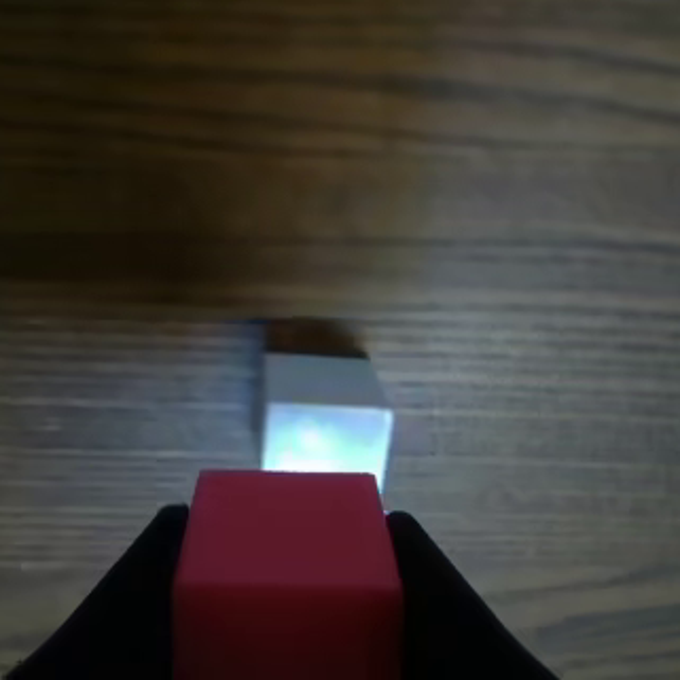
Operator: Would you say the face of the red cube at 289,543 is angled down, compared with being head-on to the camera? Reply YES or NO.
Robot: NO
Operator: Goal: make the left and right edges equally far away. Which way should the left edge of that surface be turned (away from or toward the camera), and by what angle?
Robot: Turn it 5 deg away from the camera.
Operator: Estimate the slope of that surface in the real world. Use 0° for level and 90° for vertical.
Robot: 88 deg.
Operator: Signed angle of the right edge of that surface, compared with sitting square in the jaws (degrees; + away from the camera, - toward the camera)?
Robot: 3
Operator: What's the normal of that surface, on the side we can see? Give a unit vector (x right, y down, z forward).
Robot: (0.07, -0.92, -0.38)
